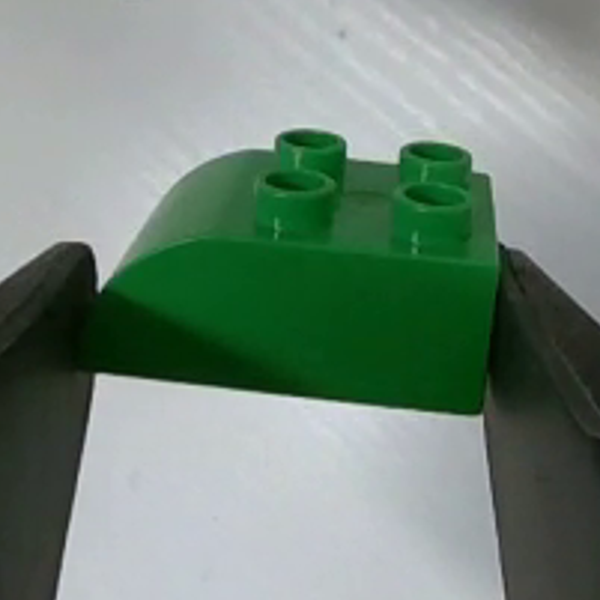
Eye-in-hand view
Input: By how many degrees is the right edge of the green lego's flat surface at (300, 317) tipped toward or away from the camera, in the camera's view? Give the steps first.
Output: Normal (right, down, forward): x=-0.14, y=0.41, z=-0.90
Result: 9 degrees toward
